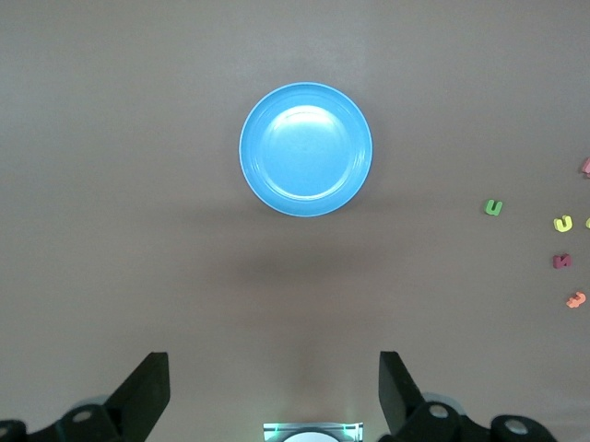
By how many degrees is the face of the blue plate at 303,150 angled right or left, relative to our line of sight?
Right by 2 deg.

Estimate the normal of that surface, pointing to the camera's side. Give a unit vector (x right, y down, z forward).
[0.01, 0.24, -0.97]

